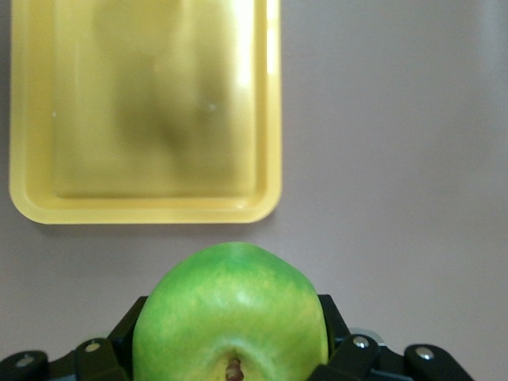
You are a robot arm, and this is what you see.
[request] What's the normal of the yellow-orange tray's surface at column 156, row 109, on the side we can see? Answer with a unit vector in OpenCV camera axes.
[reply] (0.05, -0.04, -1.00)
